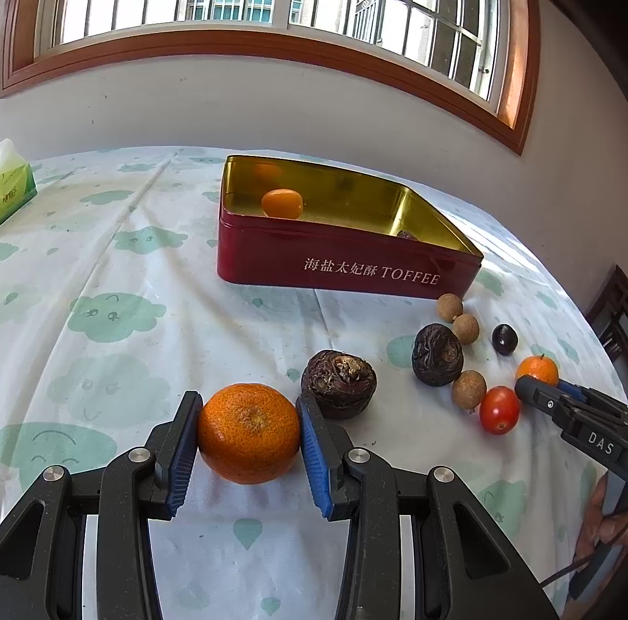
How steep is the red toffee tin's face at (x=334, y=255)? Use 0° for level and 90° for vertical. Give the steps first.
Normal (right, down, forward): [0.21, 0.66, -0.72]
Up: [0.25, -0.72, -0.64]
Result: 88°
